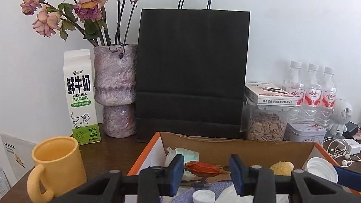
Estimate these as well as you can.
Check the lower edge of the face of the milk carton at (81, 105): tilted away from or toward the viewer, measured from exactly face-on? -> Away
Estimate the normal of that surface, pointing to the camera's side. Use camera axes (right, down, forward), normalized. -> [0.49, 0.23, -0.84]
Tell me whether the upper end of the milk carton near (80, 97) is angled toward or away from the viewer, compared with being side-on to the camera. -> Toward
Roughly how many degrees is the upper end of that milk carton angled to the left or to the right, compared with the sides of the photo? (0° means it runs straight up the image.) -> 7° left
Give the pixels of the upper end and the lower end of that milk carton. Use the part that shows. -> (76, 49) and (88, 143)
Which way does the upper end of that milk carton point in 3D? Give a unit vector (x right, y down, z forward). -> [-0.02, -0.97, -0.25]
